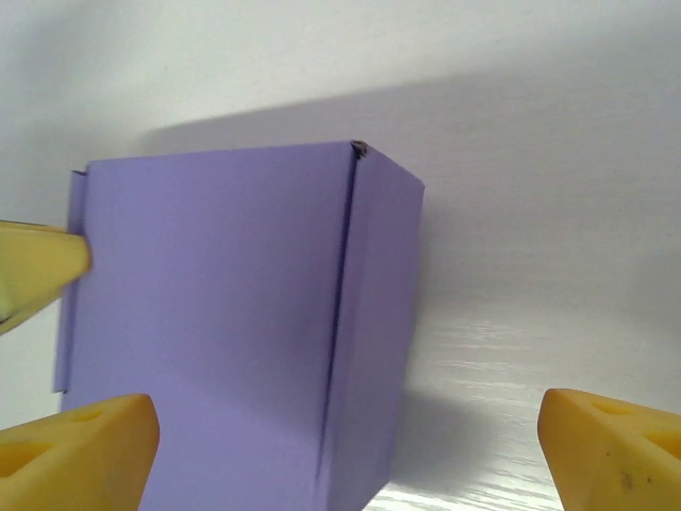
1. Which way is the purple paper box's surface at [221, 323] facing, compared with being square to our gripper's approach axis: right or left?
Left
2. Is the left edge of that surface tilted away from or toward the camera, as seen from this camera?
Away from the camera
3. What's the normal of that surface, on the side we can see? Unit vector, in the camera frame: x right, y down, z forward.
(-0.53, -0.02, -0.85)
